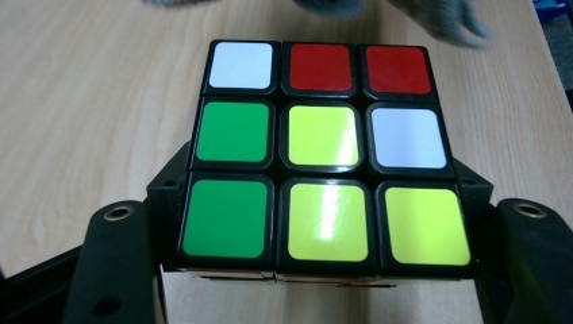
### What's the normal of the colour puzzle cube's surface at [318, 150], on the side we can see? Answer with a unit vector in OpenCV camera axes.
(-0.01, -0.40, -0.92)

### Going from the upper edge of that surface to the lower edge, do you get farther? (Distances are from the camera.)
No.

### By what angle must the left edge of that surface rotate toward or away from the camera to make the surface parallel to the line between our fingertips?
Turn it 1° toward the camera.

